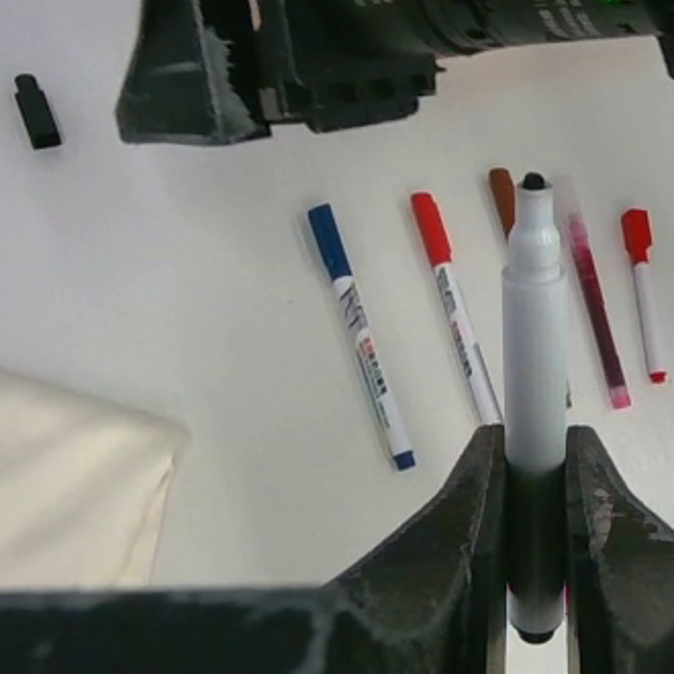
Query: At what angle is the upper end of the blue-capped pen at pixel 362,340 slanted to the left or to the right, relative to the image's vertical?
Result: left by 18 degrees
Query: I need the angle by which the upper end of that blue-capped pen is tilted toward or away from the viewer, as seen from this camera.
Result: away by 14 degrees
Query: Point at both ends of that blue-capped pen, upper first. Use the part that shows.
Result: 318,207 and 405,469
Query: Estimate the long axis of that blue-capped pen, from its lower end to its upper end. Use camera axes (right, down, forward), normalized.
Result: x=-0.29, y=-0.92, z=0.25
